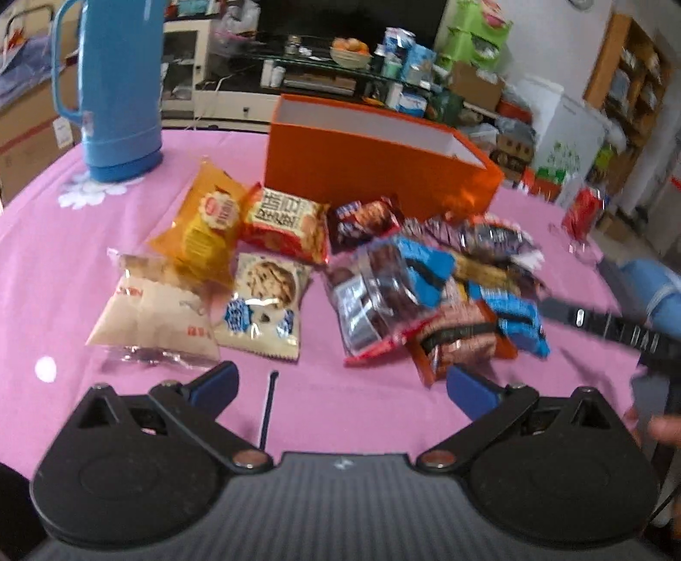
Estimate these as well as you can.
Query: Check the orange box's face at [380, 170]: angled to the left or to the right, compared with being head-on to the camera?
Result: Right.
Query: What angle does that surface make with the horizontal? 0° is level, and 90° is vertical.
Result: 90 degrees.
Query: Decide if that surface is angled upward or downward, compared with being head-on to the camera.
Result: Down.
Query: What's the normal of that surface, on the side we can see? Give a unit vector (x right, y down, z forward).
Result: (0.11, 0.70, -0.71)
